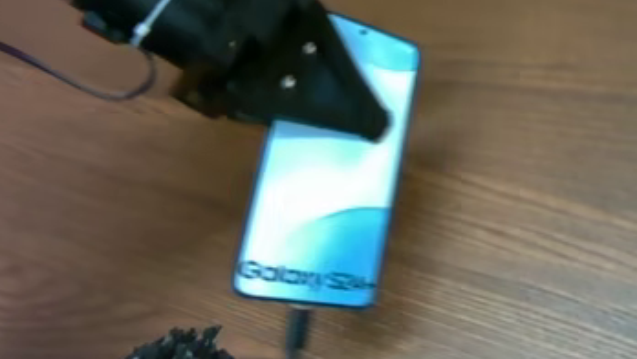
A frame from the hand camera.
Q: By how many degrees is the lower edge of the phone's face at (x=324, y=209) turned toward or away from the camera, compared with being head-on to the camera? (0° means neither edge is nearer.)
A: 4° toward
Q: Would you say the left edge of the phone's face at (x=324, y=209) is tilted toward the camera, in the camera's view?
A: yes
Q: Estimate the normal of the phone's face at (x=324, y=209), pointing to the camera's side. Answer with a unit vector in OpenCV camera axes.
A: [0.18, -0.11, -0.98]
